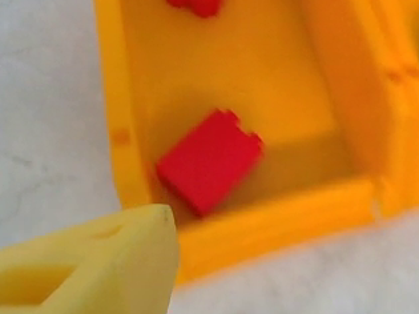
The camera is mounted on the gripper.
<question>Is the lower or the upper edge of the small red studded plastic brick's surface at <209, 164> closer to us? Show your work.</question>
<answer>Normal (right, down, forward): [0.05, -0.19, -0.98]
Result: Lower.</answer>
